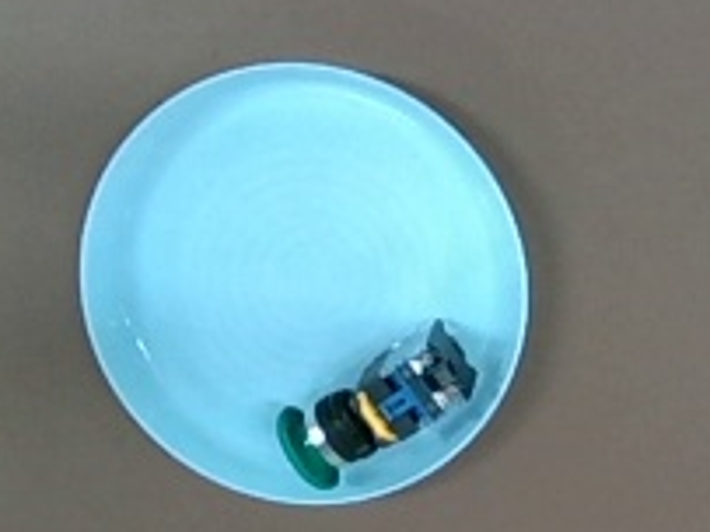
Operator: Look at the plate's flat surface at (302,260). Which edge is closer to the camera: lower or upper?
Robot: the upper edge
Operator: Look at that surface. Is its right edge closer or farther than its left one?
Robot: closer
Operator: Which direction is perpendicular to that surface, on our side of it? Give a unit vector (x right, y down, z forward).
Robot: [-0.21, 0.21, -0.96]
